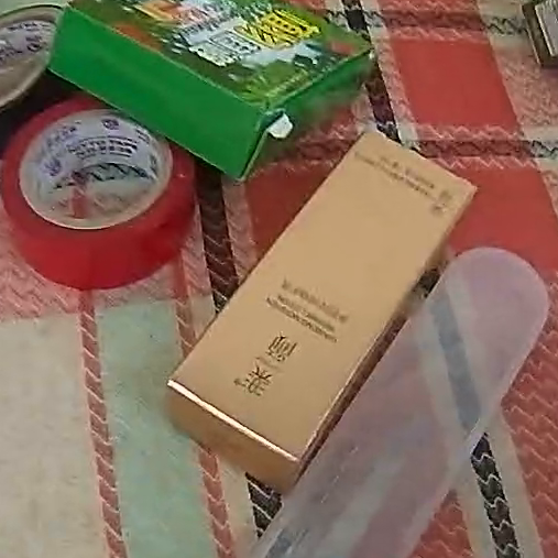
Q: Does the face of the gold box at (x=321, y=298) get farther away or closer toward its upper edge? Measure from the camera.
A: Farther away.
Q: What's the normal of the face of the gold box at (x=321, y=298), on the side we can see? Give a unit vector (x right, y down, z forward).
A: [0.08, -0.49, -0.87]
